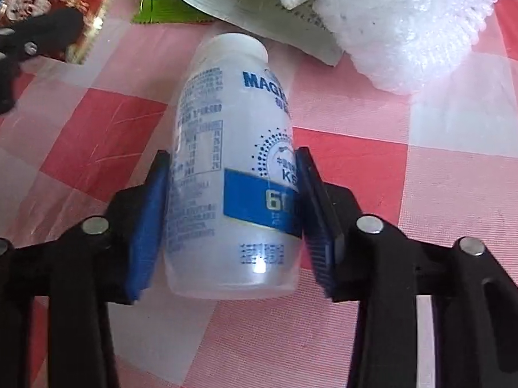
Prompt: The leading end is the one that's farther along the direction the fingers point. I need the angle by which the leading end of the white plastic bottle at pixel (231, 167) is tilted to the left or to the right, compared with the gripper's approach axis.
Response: 0°

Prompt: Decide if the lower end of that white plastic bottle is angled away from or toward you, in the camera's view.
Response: toward me

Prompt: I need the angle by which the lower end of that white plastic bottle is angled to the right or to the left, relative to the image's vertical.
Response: to the left by 1°

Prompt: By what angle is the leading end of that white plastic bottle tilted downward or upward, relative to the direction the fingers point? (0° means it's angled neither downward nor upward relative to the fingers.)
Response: upward by 33°

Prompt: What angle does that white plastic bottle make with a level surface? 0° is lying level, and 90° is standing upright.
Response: 0°

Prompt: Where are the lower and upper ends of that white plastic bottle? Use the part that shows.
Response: (230, 300) and (233, 32)

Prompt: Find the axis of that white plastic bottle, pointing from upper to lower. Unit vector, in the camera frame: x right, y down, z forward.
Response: [0.03, 0.93, -0.37]

